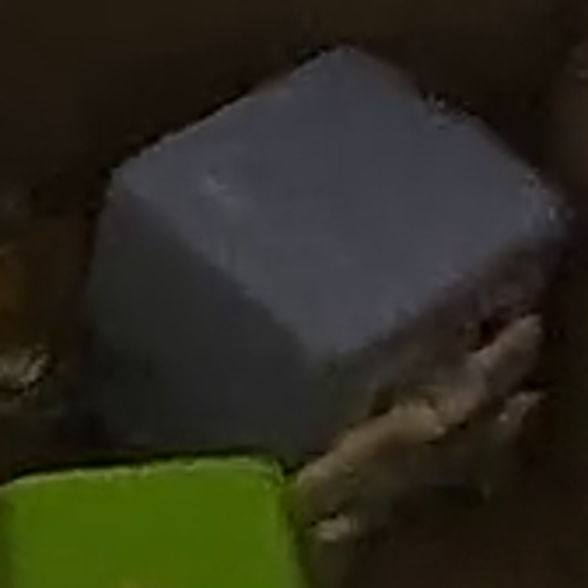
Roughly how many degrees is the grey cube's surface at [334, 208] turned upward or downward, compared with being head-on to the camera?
44 degrees up

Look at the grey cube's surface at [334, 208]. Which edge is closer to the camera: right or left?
Left

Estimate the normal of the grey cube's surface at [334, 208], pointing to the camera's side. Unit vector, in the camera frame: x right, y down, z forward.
[0.16, -0.65, -0.74]

